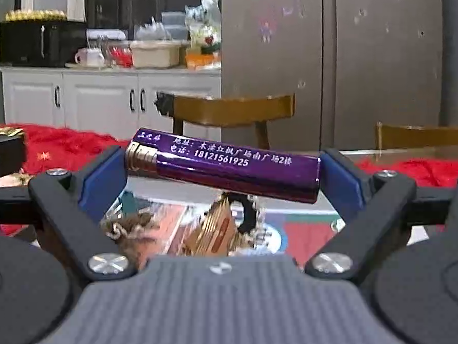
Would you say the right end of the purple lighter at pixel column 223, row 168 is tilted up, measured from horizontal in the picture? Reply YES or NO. NO
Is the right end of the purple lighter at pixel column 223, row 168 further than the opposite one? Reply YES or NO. NO
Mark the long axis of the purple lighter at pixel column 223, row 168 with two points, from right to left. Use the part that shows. column 319, row 187 and column 127, row 144
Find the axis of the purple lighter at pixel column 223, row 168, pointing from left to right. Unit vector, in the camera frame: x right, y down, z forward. [0.96, 0.22, -0.17]
